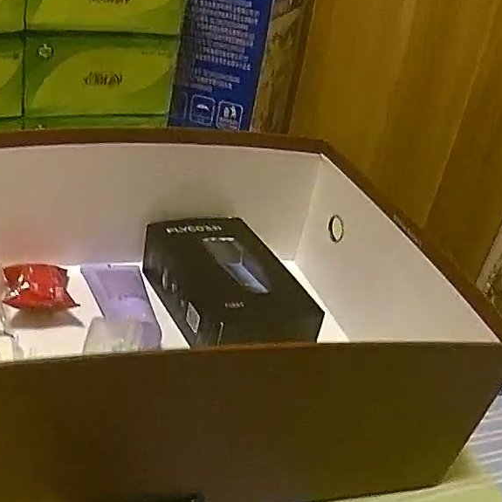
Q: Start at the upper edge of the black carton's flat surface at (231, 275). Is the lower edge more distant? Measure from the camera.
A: no
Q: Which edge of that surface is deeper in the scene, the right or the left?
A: right
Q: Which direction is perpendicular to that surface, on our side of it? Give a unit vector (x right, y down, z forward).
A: (0.21, -0.84, -0.50)
